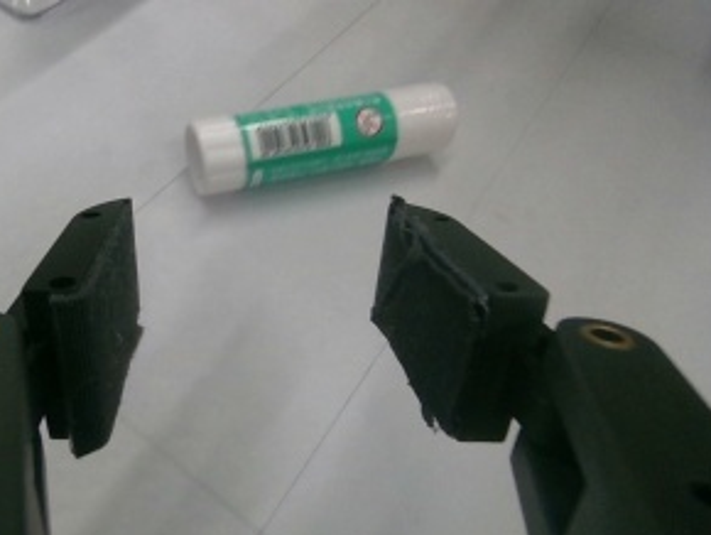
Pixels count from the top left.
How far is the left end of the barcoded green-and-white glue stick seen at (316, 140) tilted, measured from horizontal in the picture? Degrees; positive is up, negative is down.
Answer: -10
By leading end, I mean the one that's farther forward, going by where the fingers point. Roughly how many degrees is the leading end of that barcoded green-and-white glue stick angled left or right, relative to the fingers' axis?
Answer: Right by 74°
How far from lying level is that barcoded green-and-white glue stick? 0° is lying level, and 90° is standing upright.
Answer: 1°
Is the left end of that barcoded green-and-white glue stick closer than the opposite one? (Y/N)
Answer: Y
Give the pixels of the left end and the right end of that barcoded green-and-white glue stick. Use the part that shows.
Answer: (188, 163) and (457, 114)
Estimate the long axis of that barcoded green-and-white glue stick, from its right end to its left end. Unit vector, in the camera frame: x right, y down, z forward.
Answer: x=-0.87, y=0.21, z=-0.45
